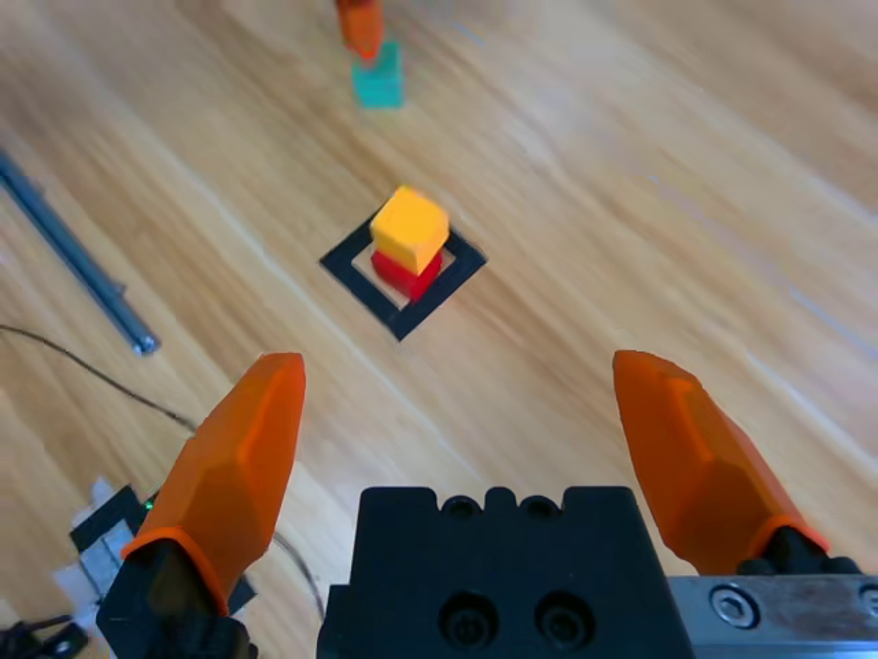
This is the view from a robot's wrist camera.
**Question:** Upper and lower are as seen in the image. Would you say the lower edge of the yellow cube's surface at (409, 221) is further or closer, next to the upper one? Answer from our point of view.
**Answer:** closer

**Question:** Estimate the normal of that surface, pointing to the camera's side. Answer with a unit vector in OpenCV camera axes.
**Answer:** [-0.07, -0.37, -0.93]

